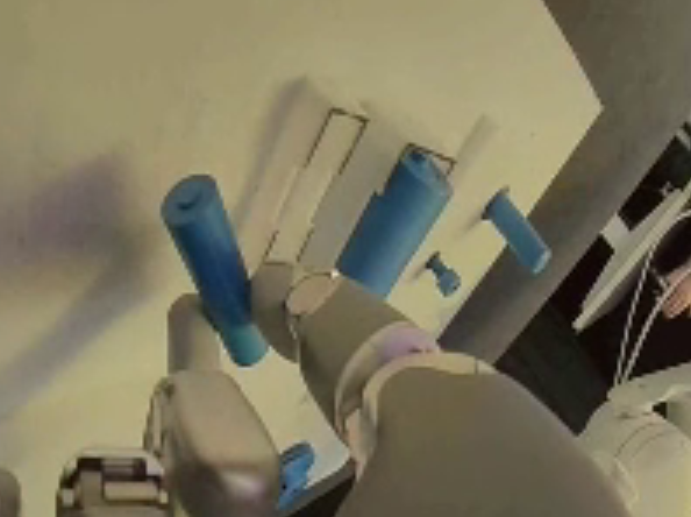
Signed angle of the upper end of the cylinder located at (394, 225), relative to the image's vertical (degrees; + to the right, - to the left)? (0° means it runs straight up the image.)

34

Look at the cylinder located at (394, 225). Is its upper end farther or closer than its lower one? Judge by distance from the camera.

Closer

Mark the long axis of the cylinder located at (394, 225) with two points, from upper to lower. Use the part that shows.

(436, 164) and (353, 285)

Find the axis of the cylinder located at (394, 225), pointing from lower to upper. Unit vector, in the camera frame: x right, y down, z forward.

(0.56, -0.71, -0.43)

